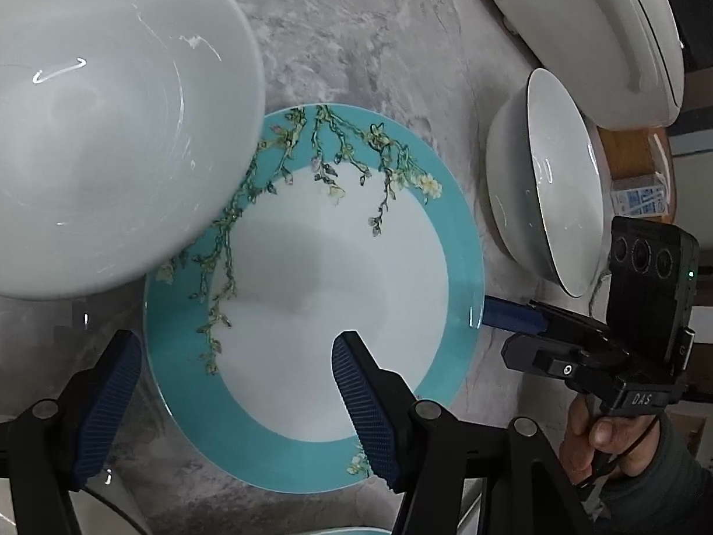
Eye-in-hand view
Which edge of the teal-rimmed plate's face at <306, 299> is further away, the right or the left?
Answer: right
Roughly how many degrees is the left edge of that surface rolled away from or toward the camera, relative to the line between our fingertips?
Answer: 14° toward
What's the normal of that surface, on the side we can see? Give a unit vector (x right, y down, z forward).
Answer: (0.56, 0.02, -0.83)
